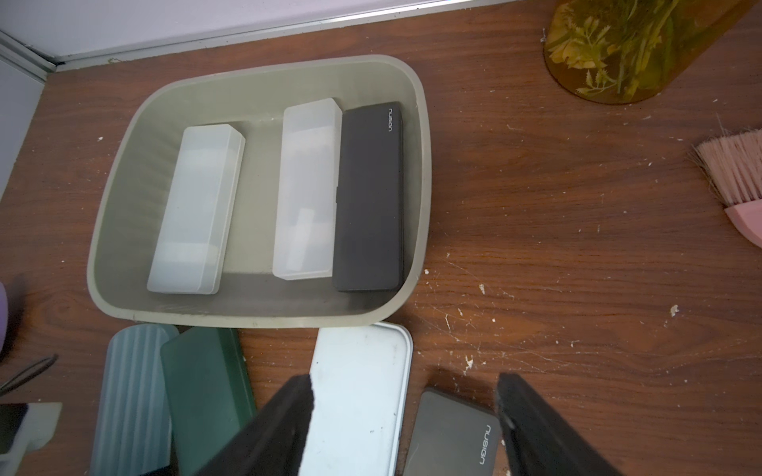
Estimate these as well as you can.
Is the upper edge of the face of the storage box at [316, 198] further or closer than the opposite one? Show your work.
Normal (right, down, forward): [-0.21, -0.28, -0.94]
Result: further

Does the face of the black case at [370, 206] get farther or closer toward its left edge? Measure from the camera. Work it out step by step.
Normal (right, down, forward): [-0.24, -0.29, -0.93]
Result: farther

